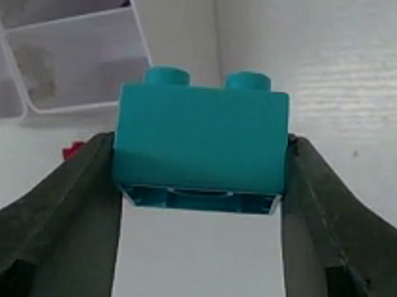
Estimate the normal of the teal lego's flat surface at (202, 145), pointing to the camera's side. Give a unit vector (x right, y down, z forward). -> [-0.05, -0.10, -0.99]
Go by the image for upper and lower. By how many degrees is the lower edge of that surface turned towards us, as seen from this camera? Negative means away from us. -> 6
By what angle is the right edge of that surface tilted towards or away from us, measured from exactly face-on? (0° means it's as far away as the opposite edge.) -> towards us by 3°
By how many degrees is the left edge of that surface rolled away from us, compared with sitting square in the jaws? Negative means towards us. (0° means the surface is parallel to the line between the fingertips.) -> 0
